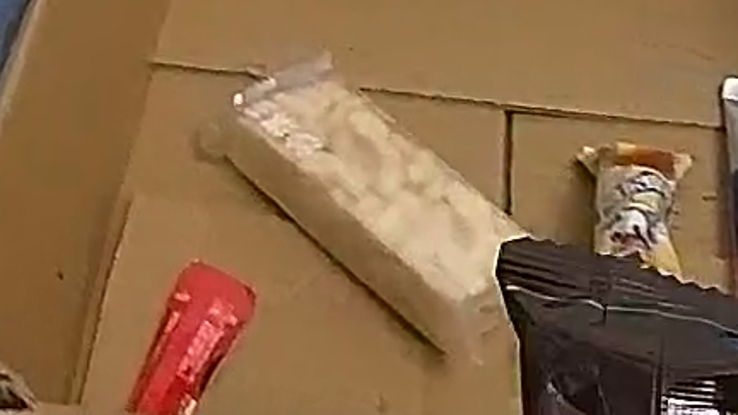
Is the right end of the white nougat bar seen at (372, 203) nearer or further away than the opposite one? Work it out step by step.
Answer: Ends: right (501, 321); left (246, 83)
Axis, left to right (right, down, forward): x=0.64, y=0.59, z=-0.50
Result: nearer
